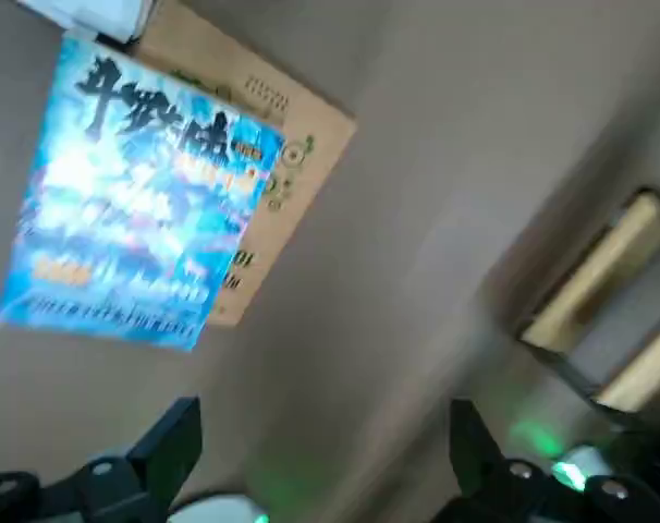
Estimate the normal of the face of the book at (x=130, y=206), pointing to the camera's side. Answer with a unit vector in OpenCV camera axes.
[0.30, 0.50, -0.81]
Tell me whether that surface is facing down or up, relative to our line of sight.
Down.
